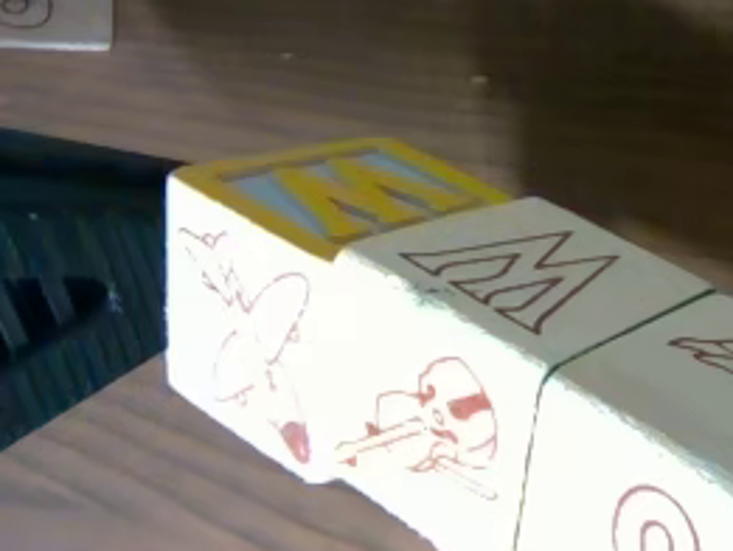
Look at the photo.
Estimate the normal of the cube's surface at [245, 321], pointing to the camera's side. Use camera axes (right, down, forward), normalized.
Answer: [-0.80, 0.21, -0.57]
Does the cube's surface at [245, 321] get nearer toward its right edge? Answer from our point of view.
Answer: Yes
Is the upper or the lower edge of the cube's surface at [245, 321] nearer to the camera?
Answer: The upper edge
